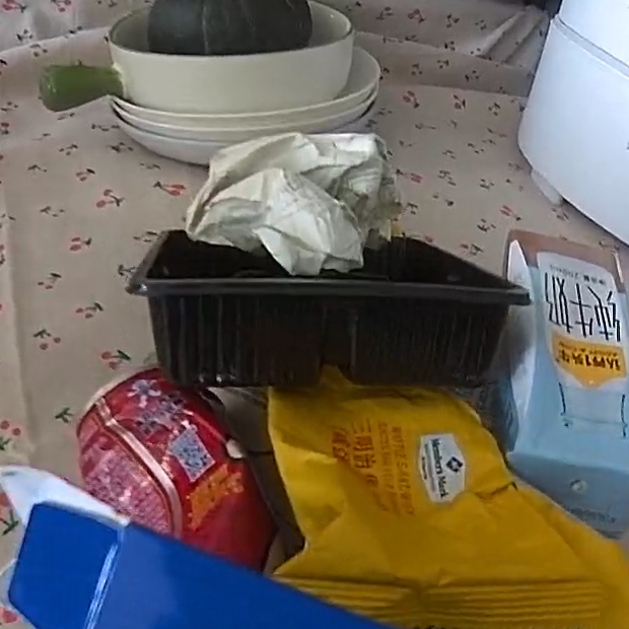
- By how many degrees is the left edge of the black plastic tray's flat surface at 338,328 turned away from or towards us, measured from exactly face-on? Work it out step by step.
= Normal (right, down, forward): (0.13, 0.31, -0.94)
Result: Towards by 10 degrees.
